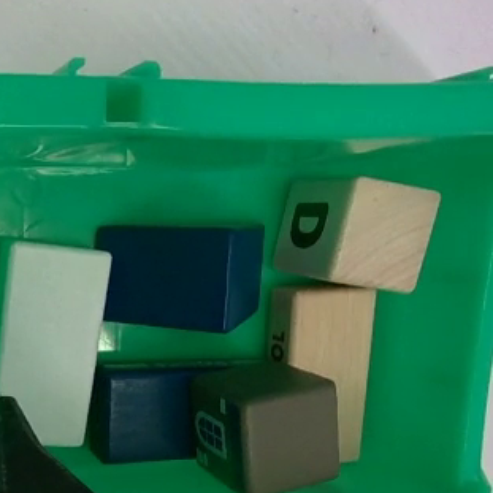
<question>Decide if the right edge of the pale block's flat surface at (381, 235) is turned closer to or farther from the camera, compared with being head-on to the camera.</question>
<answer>Farther.</answer>
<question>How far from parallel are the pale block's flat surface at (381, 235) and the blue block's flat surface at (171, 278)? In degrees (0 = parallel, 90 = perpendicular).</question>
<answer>47 degrees.</answer>
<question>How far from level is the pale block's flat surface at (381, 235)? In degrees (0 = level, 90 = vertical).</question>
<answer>7 degrees.</answer>
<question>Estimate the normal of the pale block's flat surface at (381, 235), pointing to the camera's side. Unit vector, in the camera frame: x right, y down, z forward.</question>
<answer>x=0.46, y=0.15, z=-0.87</answer>
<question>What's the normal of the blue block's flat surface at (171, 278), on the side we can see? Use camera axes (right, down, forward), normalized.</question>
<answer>x=-0.33, y=0.04, z=-0.94</answer>
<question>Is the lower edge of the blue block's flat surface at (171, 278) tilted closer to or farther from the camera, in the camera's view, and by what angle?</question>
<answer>6 degrees farther.</answer>
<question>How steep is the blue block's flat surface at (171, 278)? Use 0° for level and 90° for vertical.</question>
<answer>51 degrees.</answer>
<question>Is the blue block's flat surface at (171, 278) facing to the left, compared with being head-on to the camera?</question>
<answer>Yes.</answer>
